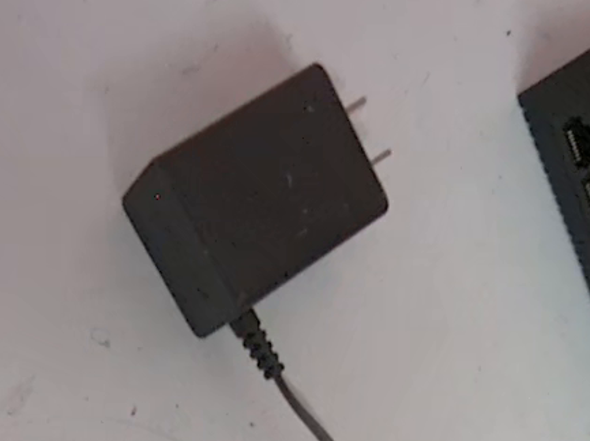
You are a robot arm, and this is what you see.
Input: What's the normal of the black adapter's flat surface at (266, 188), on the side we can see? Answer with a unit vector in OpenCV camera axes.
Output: x=0.48, y=-0.32, z=-0.82
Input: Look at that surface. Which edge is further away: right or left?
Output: The right edge
